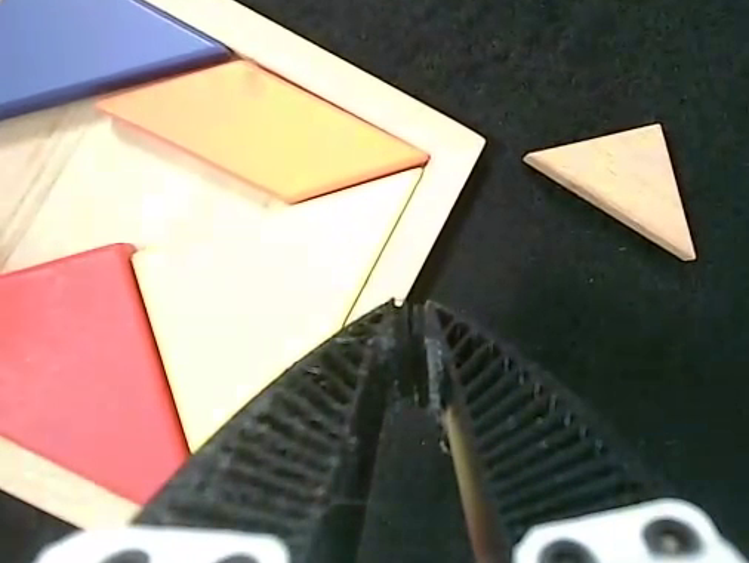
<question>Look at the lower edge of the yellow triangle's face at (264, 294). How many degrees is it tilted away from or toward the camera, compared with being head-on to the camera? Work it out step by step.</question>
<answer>Normal (right, down, forward): (-0.06, 0.01, -1.00)
Result: 1° away.</answer>
